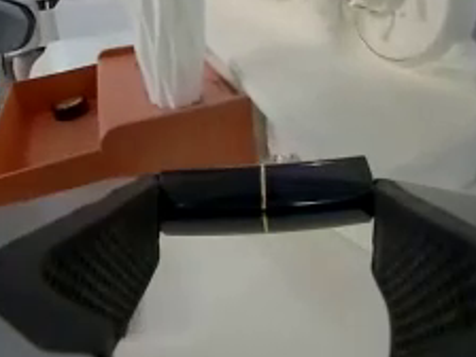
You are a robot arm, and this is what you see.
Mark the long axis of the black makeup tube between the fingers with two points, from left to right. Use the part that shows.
(157, 204) and (376, 187)
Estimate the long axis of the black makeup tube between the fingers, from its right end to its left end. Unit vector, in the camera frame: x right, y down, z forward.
x=-0.99, y=0.06, z=0.09
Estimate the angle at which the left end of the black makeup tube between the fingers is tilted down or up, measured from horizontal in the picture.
4° down
